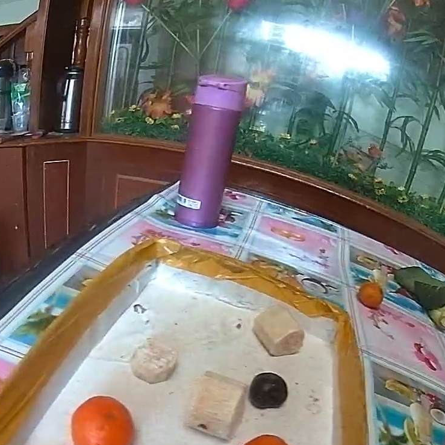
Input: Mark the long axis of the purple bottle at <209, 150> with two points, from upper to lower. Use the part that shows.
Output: <223, 74> and <195, 227>
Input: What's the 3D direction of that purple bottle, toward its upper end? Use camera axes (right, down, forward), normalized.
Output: (0.20, -0.93, -0.29)
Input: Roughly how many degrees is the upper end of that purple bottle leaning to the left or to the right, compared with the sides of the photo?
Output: 10° to the right.
